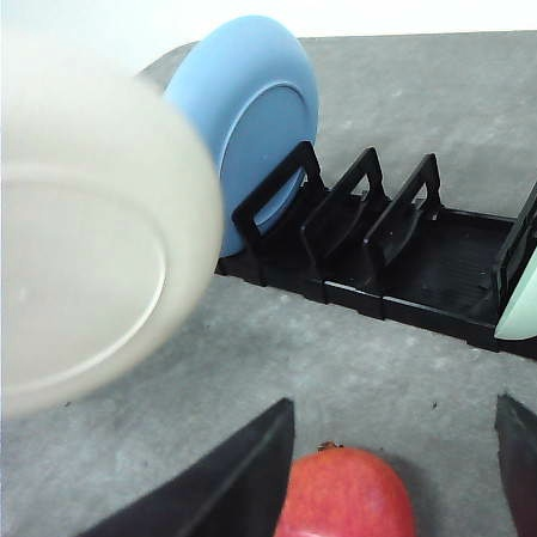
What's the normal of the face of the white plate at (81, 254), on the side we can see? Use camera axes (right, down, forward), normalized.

x=0.45, y=0.34, z=-0.83

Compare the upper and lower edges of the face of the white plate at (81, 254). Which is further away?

The lower edge

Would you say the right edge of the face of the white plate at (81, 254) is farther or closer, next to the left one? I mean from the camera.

Farther

